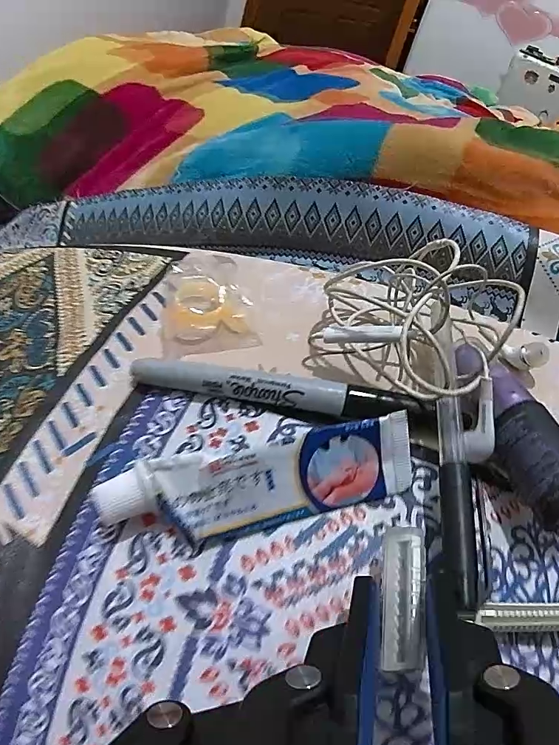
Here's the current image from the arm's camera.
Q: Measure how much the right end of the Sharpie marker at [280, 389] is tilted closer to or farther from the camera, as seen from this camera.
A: 10 degrees closer to the camera
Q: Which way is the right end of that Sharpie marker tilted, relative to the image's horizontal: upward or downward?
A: downward
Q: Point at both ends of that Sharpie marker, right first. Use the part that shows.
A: [431, 415] and [130, 370]
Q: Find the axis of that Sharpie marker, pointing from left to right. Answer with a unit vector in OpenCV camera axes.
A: (0.97, 0.15, -0.17)
